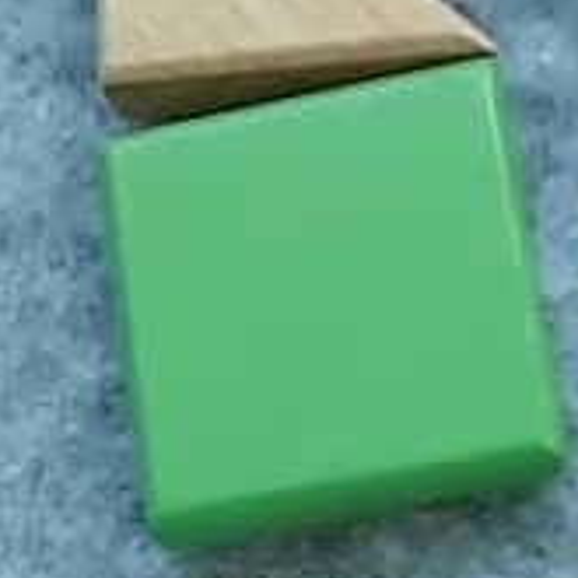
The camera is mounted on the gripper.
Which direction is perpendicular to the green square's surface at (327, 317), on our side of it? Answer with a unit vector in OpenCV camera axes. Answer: [-0.17, -0.35, -0.92]
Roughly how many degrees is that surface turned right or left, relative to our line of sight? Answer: Left by 9°
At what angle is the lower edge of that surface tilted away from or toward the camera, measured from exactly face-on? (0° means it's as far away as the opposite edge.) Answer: Toward by 20°
